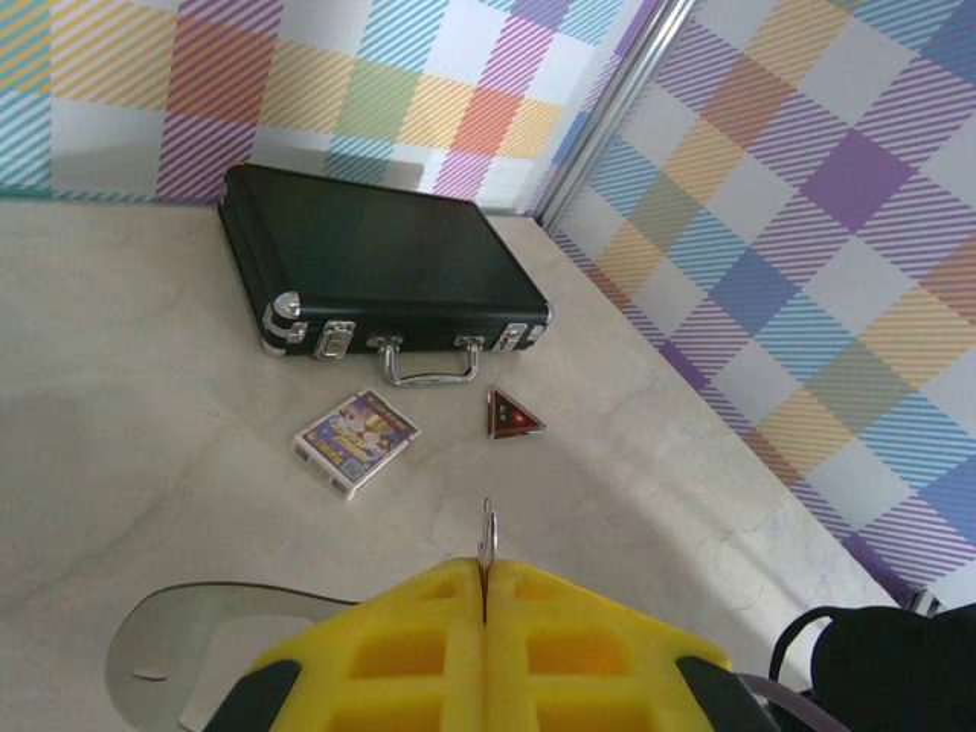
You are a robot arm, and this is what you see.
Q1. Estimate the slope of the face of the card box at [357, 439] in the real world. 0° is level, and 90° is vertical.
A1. 1 deg.

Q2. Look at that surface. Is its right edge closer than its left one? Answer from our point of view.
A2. No.

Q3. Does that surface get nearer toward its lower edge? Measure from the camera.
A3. Yes.

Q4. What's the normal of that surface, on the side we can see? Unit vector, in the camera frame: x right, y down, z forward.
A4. x=0.43, y=-0.68, z=-0.60

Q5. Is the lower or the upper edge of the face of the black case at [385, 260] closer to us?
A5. The lower edge.

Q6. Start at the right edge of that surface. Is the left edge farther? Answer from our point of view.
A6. No.

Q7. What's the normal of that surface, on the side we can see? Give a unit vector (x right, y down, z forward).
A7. x=0.45, y=-0.67, z=-0.59

